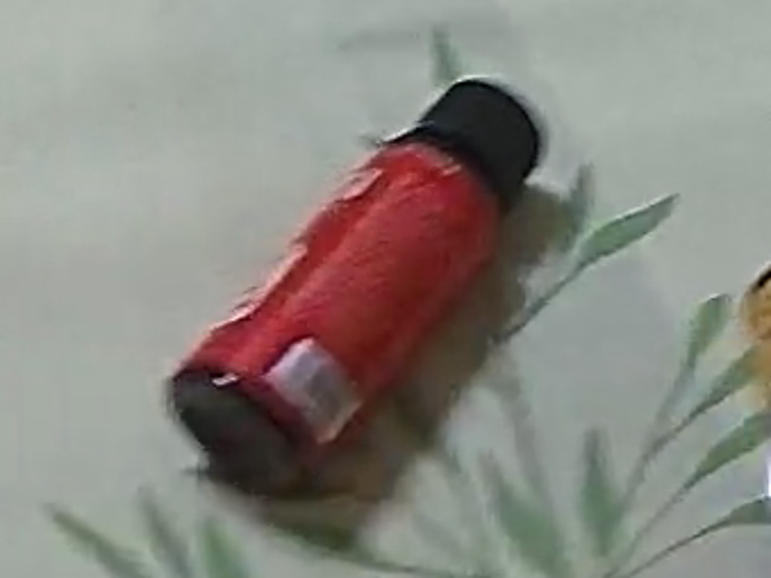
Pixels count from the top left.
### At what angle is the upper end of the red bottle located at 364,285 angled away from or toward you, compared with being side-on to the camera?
34 degrees away

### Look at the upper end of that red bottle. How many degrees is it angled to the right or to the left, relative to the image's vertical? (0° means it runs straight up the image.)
38 degrees right

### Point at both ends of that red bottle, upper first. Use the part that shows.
513,94 and 213,472

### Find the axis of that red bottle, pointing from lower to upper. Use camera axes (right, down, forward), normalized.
[0.51, -0.66, 0.55]

